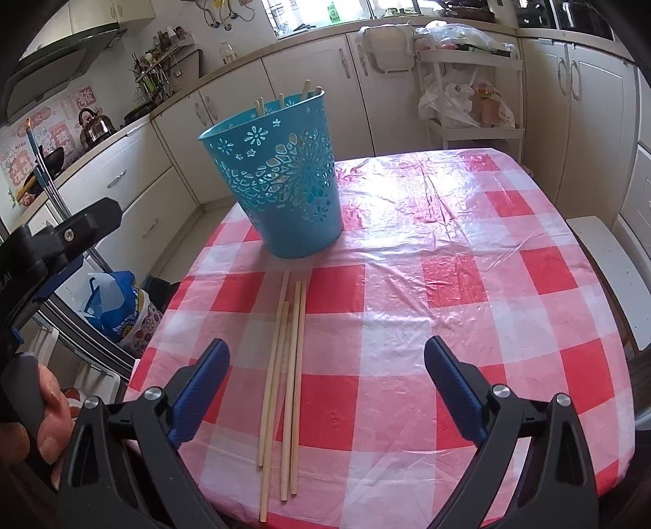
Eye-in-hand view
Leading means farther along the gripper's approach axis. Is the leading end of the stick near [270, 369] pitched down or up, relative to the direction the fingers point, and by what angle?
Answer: 32° up
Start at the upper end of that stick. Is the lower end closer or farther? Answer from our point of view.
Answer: closer
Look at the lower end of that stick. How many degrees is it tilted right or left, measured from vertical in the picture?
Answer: 8° left
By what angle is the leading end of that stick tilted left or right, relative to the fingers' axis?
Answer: 2° right
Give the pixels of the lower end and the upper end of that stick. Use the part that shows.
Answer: [259, 466] and [287, 270]
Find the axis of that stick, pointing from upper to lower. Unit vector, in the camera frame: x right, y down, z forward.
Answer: x=-0.03, y=0.70, z=-0.71
